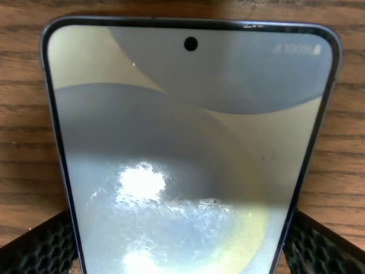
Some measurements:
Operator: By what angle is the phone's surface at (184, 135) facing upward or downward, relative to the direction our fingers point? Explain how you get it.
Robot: Normal (right, down, forward): x=0.00, y=0.40, z=-0.92
Fingers: x=-0.02, y=-0.44, z=0.90
Result: upward by 2 degrees
